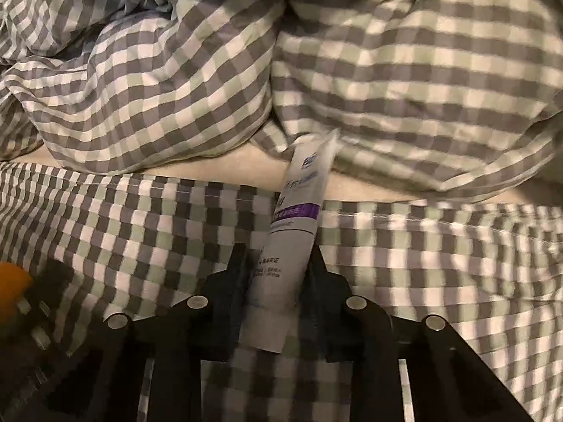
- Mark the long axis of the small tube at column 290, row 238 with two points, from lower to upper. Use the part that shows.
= column 259, row 349 and column 319, row 126
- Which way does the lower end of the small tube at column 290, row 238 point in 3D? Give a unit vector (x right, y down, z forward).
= (-0.26, 0.86, -0.44)
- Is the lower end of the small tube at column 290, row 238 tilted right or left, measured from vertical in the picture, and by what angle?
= Left by 15 degrees
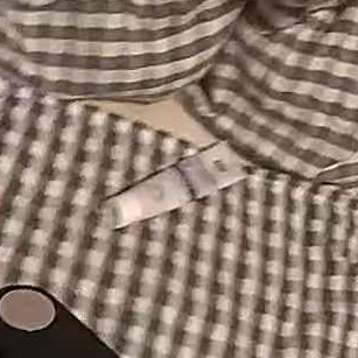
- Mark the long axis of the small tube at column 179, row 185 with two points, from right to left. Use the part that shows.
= column 246, row 154 and column 111, row 213
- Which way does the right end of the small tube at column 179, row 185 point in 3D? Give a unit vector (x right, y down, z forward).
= (0.69, -0.24, 0.69)
